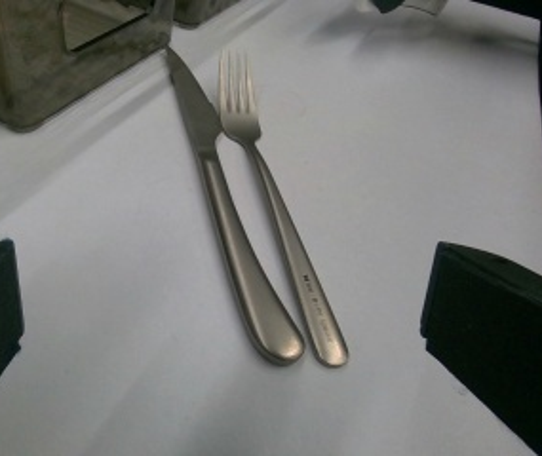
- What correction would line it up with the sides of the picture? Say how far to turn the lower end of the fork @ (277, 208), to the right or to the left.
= turn it to the left by 22 degrees
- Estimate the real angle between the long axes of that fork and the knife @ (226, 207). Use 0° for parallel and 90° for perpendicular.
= 1 degree
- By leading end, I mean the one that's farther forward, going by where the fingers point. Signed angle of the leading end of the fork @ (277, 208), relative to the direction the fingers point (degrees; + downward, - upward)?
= -33
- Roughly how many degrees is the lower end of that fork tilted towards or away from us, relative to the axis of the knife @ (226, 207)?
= away from us by 1 degree
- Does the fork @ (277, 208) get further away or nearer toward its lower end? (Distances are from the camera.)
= nearer
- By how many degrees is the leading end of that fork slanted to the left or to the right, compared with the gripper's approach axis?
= to the left by 11 degrees
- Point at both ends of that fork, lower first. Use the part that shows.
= (339, 365) and (216, 56)
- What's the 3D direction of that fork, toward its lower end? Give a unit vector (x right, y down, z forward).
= [0.28, 0.77, -0.58]
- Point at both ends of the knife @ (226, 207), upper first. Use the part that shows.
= (176, 45) and (275, 368)
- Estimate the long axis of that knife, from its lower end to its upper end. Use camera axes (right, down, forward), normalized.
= [-0.28, -0.75, 0.60]
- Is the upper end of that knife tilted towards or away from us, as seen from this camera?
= away from us
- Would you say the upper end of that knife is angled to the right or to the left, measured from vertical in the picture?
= to the left
